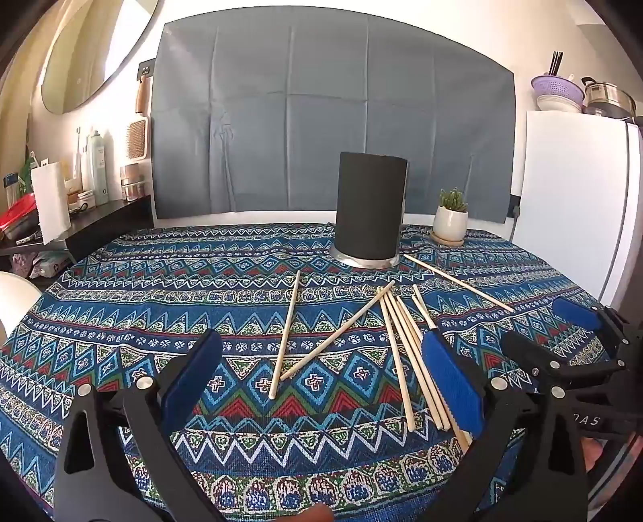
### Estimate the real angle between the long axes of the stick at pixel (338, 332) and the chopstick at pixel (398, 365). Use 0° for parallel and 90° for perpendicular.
36 degrees

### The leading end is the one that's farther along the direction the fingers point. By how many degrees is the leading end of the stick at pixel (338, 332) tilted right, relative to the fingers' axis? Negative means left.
40

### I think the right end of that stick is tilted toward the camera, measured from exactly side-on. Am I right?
Nope

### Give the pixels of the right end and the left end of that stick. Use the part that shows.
(393, 281) and (281, 380)

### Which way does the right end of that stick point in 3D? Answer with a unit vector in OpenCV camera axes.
[0.63, -0.32, 0.71]

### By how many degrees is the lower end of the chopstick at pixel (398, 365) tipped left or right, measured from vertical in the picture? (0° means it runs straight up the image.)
13 degrees right

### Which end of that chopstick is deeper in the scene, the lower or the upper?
The upper end

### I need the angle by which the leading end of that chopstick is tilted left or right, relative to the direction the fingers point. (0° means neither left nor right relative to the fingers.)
4 degrees right

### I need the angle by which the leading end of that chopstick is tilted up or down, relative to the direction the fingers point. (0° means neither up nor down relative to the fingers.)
9 degrees up

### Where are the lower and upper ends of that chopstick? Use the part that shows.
(412, 431) and (381, 299)

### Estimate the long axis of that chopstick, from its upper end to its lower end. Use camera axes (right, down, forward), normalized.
[-0.06, 0.40, -0.91]

